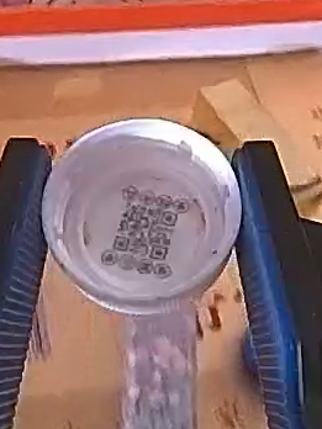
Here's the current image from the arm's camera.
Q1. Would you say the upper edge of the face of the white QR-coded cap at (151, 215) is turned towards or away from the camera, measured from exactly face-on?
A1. away

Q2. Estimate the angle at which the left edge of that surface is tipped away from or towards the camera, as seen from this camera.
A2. 0 degrees

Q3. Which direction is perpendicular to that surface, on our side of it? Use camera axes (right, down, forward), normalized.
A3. x=0.02, y=-0.19, z=-0.98

